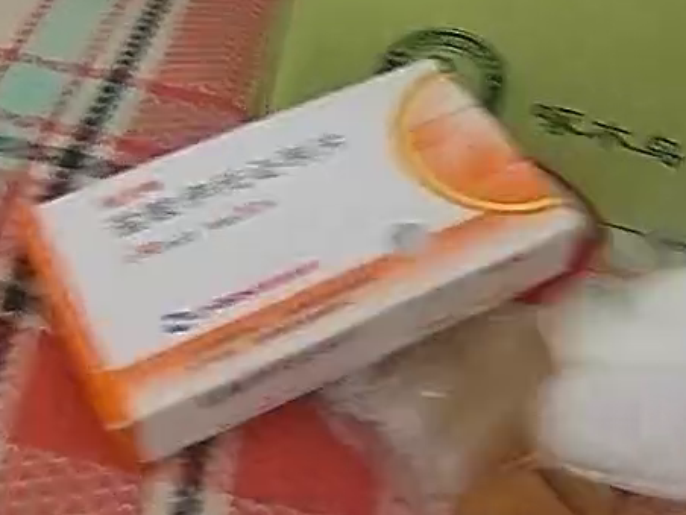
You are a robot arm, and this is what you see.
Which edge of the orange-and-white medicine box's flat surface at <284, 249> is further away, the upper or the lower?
the upper edge

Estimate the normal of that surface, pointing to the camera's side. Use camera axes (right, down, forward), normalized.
(0.01, -0.61, -0.80)

